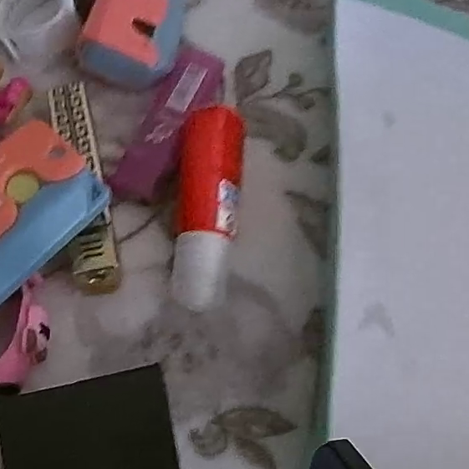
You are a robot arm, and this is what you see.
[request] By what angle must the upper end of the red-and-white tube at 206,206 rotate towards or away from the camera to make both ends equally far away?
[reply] Turn it 21 degrees towards the camera.
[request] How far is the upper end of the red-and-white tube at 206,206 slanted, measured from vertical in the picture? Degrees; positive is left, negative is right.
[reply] -6
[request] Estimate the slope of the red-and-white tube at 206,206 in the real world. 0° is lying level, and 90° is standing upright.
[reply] 9 degrees.
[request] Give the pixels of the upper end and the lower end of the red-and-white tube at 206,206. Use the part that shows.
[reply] 216,103 and 194,310
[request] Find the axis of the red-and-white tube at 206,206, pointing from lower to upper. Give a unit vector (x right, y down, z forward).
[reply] [0.10, -0.95, 0.29]
